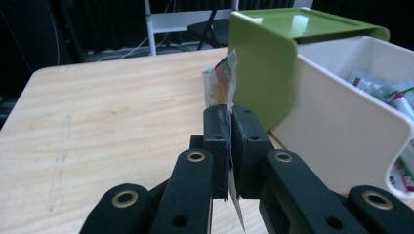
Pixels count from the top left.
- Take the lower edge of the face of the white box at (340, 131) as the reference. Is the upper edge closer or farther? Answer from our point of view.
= closer
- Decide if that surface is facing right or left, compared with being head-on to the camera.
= left
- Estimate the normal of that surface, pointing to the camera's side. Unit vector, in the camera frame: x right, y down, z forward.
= (-0.92, 0.26, -0.29)
